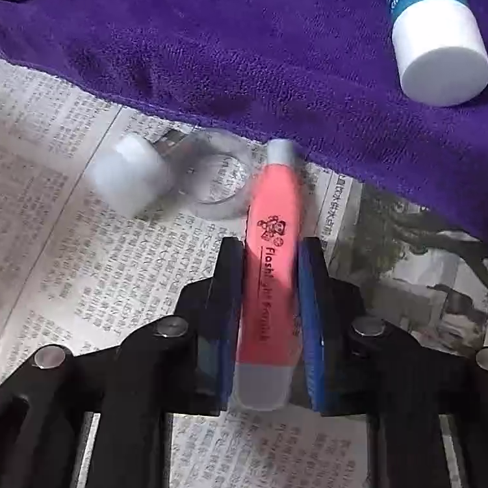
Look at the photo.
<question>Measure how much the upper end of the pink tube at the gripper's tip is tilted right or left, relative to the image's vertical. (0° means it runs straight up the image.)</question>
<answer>3° right</answer>
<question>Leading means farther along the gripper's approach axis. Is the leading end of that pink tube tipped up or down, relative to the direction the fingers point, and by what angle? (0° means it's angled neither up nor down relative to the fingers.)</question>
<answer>46° up</answer>
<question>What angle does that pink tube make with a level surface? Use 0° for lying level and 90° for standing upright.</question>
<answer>1°</answer>
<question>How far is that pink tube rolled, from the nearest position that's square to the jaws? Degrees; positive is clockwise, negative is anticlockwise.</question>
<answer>4</answer>
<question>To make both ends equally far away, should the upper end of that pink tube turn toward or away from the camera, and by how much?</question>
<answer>Turn it 12° toward the camera</answer>
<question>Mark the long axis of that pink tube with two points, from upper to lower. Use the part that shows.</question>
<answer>[278, 139] and [263, 411]</answer>
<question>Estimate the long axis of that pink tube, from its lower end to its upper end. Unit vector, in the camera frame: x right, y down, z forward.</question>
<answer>x=0.08, y=-0.96, z=0.27</answer>
